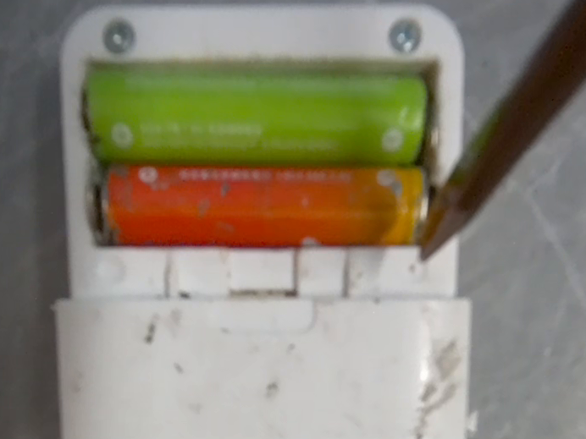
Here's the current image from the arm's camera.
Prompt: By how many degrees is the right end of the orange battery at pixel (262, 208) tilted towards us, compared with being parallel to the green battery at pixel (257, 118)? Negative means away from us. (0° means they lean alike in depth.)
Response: 0

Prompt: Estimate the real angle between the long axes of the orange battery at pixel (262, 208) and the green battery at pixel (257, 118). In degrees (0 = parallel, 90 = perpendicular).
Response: 3°

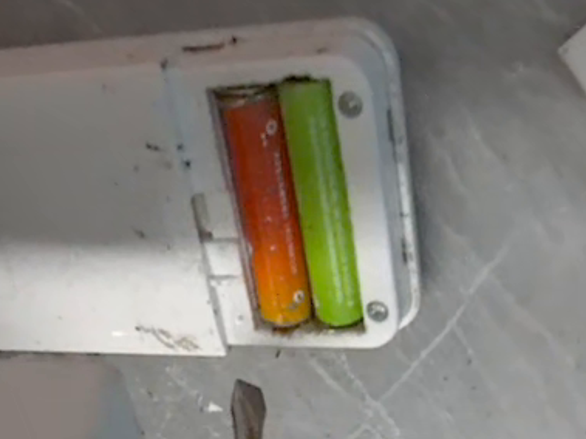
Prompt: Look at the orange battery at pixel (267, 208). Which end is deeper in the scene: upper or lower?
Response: the lower end

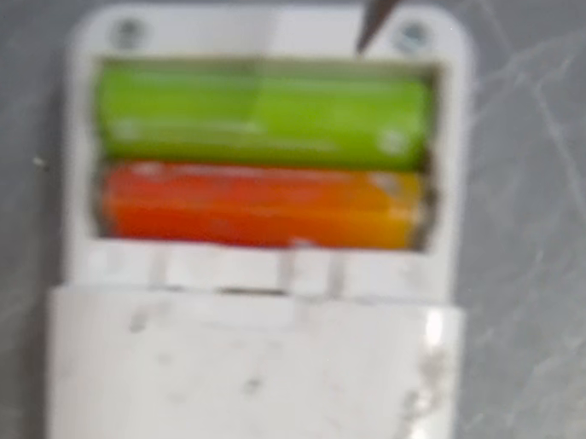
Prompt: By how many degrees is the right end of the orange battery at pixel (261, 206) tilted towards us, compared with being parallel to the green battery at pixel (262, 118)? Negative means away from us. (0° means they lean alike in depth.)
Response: 0

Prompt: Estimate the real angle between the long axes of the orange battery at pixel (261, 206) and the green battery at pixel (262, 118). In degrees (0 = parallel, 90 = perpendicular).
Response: 1°

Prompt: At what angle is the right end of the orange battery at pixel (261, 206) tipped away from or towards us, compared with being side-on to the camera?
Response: towards us by 3°

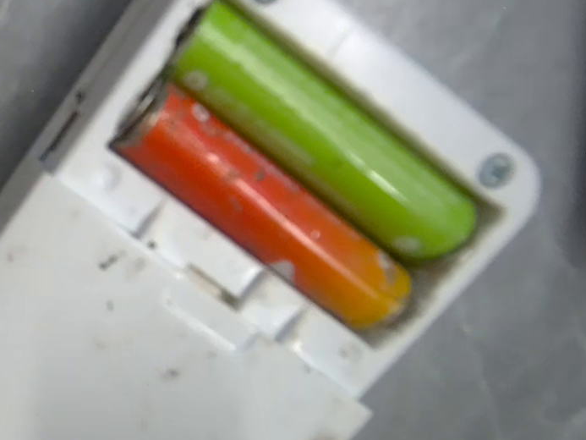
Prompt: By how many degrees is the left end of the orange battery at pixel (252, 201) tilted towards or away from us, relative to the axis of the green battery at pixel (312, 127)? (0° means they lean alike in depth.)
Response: 0°

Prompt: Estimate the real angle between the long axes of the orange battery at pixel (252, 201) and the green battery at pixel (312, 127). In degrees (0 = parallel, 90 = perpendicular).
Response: 0°

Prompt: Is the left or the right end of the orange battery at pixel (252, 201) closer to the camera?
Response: the left end

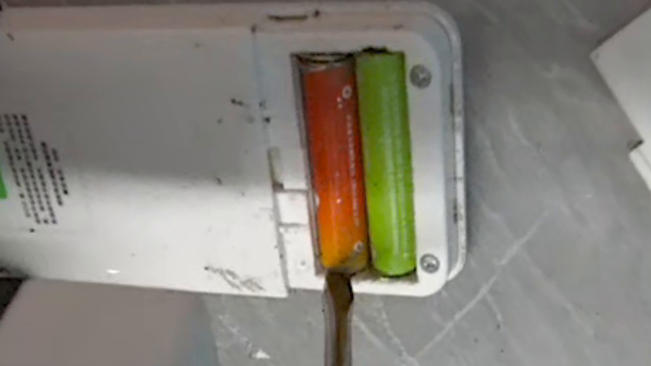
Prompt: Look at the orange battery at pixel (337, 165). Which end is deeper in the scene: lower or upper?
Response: the lower end

